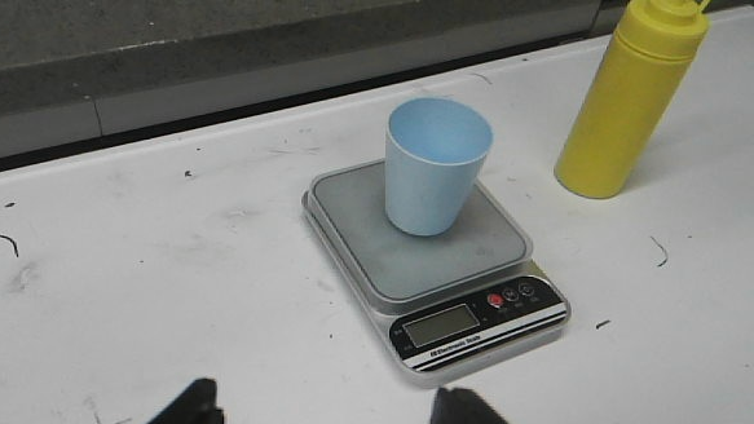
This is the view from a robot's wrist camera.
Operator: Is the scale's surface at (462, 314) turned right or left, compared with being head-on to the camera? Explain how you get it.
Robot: Normal (right, down, forward): x=0.18, y=-0.64, z=-0.74
Result: Right.
